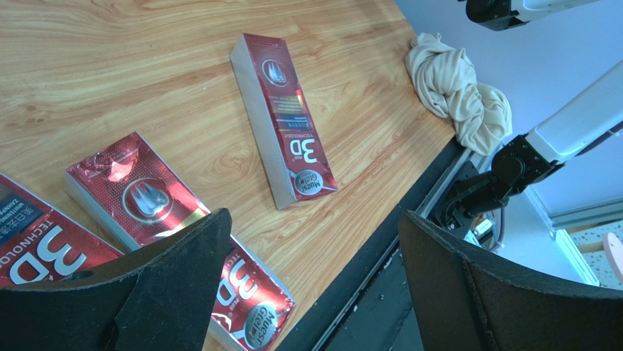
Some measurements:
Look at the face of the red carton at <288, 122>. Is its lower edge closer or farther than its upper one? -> closer
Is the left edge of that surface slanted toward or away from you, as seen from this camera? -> toward
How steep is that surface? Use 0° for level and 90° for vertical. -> 1 degree
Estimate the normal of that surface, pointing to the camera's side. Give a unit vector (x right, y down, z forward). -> (0.55, -0.34, -0.76)
